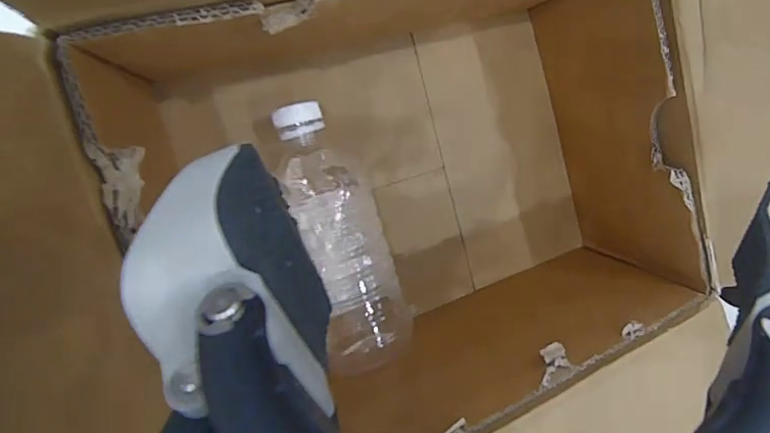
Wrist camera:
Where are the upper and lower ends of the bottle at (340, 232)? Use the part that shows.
(287, 104) and (394, 359)

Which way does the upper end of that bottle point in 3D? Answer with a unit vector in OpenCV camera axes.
(-0.37, -0.92, -0.13)

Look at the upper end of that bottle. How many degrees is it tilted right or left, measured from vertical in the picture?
Left by 23°.

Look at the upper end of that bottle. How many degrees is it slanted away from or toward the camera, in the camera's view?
Toward by 8°.

